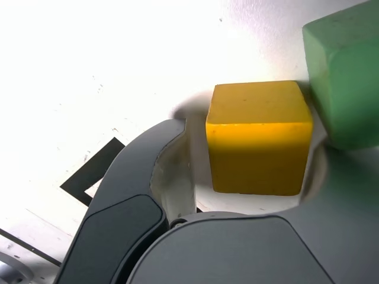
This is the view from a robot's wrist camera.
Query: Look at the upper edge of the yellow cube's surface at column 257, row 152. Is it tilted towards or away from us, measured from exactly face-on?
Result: Towards
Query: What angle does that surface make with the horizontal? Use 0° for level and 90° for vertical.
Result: 1 degree
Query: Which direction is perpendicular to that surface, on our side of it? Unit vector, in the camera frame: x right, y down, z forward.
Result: [-0.22, 0.57, -0.79]
